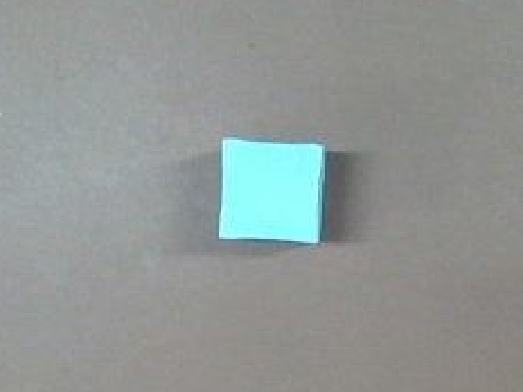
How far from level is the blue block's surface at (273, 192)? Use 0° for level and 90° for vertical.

5 degrees.

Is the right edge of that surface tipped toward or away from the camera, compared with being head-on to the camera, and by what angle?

5 degrees toward.

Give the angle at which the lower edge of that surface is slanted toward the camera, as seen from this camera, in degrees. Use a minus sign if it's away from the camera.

7

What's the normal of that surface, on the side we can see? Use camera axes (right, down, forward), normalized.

x=-0.10, y=-0.11, z=-0.99

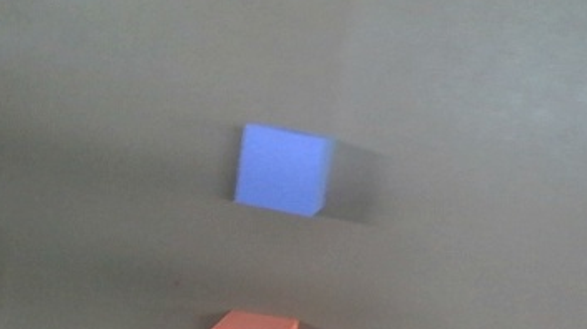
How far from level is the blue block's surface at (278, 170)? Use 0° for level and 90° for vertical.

2 degrees.

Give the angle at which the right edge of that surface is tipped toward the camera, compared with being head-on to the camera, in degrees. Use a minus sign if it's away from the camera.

14

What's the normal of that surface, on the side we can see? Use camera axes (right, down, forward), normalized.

x=-0.22, y=0.09, z=-0.97

